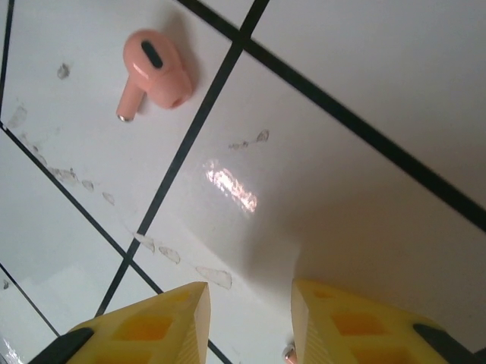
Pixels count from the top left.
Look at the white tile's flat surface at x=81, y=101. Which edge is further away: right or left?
the left edge
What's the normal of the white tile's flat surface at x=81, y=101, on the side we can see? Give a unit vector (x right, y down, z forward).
(-0.46, 0.25, -0.85)
